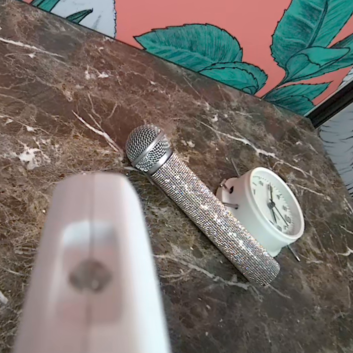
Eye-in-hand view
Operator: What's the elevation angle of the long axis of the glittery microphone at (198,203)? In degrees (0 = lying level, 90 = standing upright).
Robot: 3 deg.
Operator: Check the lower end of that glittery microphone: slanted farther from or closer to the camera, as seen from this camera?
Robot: Farther from the camera.
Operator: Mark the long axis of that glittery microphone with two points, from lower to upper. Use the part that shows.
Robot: (272,282) and (131,132)
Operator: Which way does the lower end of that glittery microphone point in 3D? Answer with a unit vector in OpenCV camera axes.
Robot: x=0.69, y=0.70, z=0.17
